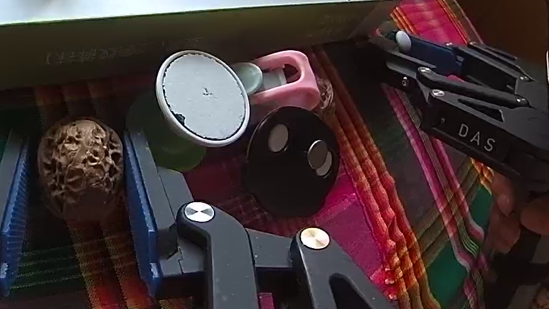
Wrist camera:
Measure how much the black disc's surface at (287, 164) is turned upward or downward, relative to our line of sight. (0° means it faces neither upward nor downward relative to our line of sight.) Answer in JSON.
{"direction": "down", "degrees": 6}
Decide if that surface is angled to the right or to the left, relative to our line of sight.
right
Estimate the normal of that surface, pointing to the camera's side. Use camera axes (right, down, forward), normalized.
[0.55, 0.06, -0.83]
